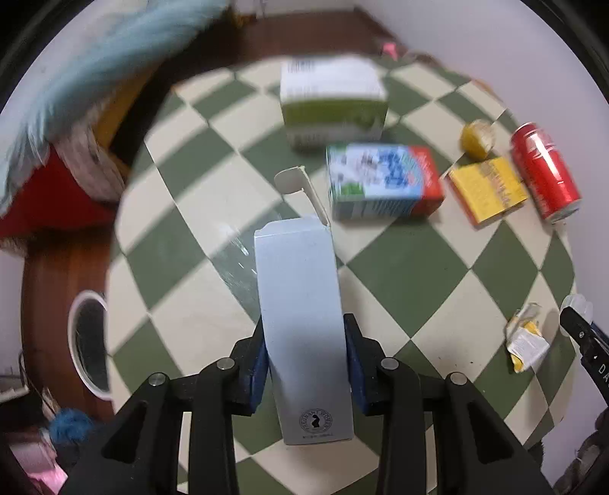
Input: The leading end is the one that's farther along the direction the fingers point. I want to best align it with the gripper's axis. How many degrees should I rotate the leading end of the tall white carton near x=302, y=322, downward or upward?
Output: turn it down by 67°
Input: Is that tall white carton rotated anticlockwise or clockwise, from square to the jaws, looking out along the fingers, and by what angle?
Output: anticlockwise by 7°
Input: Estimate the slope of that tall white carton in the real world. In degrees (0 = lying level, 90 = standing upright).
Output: 7°
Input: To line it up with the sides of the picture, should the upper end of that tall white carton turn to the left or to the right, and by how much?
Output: turn it right by 7°
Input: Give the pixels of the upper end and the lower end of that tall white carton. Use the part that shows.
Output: x=289, y=199 and x=318, y=443
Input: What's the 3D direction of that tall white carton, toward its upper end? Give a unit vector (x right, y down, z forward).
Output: (-0.11, -0.98, 0.18)
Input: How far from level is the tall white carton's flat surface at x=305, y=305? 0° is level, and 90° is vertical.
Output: 8°
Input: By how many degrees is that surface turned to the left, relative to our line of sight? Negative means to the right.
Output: 2
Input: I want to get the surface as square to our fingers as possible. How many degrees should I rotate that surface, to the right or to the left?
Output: turn it right by 2°
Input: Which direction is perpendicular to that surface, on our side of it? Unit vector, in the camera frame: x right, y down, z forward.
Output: (-0.04, -0.17, -0.99)
